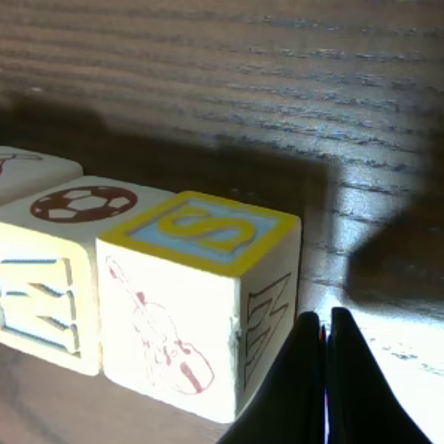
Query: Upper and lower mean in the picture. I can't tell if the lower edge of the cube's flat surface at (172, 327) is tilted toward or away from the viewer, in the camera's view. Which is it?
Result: away
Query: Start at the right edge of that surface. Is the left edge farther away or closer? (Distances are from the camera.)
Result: farther away
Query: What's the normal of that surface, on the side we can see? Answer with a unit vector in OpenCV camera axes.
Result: x=-0.50, y=0.34, z=-0.80
